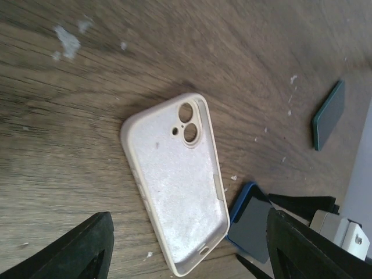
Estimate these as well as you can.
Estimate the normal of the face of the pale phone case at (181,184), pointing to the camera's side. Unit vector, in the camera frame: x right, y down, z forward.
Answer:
(0.67, 0.16, -0.73)
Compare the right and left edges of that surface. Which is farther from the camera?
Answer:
the right edge
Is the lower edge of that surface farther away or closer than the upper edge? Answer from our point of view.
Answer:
farther away
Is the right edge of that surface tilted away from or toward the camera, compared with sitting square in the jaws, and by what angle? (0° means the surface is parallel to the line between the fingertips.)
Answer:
43 degrees away from the camera
